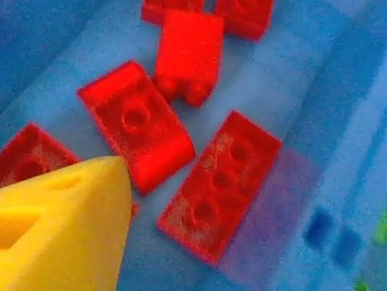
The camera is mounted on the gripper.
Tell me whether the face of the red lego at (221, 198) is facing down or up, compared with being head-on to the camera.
up

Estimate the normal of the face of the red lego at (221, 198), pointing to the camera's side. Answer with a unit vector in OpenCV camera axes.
(0.05, -0.25, -0.97)

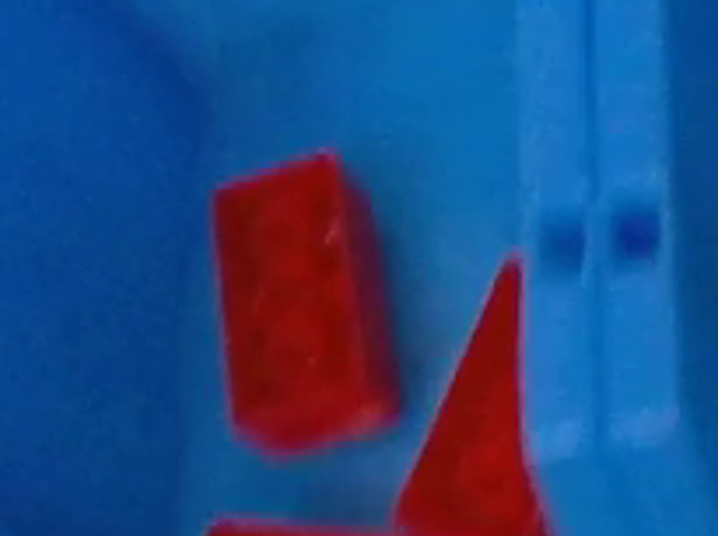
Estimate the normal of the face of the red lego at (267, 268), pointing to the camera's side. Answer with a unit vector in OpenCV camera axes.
(-0.39, -0.46, -0.80)

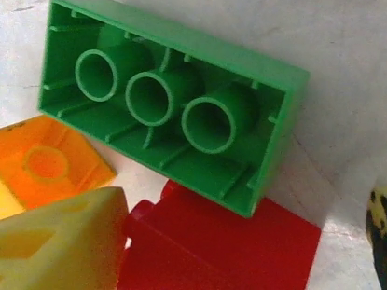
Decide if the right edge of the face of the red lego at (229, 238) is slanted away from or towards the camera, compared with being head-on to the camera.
away

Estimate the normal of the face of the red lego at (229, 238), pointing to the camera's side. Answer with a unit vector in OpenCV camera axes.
(0.28, -0.75, -0.60)

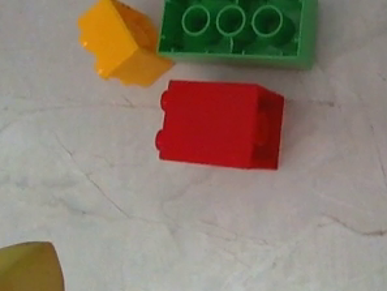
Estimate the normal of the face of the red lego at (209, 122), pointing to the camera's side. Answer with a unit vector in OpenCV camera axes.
(-0.48, -0.05, -0.88)

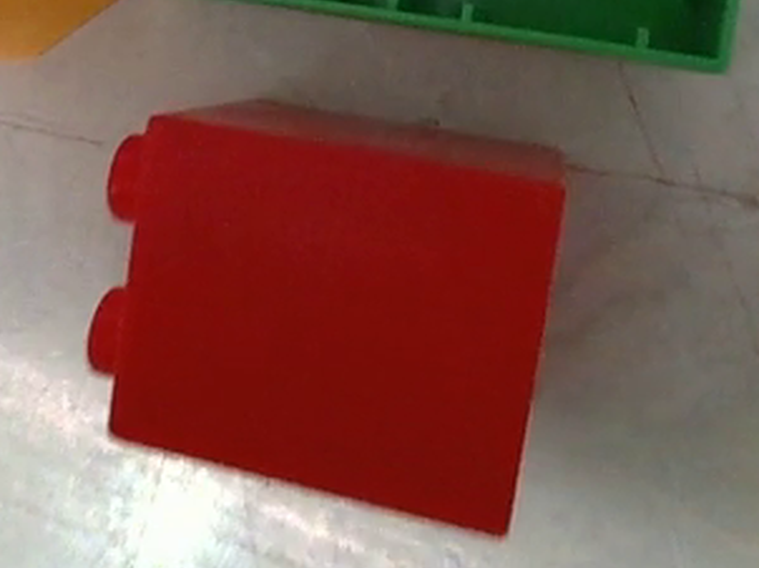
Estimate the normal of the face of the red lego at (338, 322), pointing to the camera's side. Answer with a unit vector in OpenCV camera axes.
(-0.20, 0.21, -0.96)

